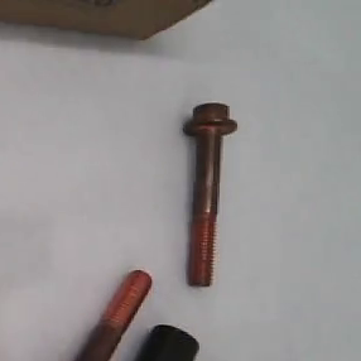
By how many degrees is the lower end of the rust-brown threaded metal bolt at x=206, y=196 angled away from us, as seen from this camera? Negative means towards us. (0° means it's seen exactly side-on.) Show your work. Ends: lower x=199, y=286; upper x=213, y=103
Axis, upper to lower (right, down, forward): [-0.04, 0.97, -0.23]
Result: -12
